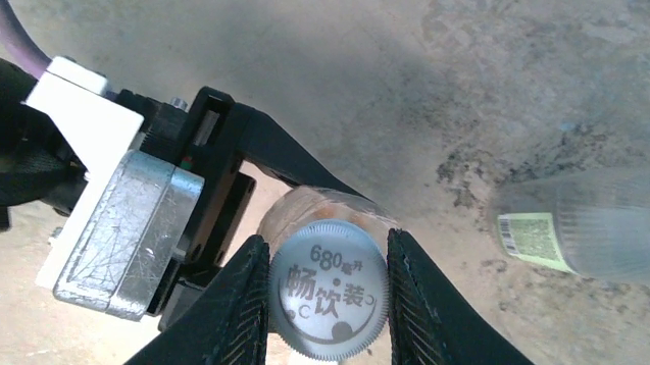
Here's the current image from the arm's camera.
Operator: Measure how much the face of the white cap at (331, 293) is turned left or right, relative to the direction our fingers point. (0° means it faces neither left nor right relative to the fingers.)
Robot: 2 degrees right
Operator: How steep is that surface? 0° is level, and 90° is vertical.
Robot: 2 degrees
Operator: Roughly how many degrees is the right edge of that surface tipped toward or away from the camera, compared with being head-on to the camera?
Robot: 2 degrees away from the camera
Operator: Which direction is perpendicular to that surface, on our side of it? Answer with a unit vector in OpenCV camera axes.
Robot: x=0.01, y=-0.06, z=-1.00
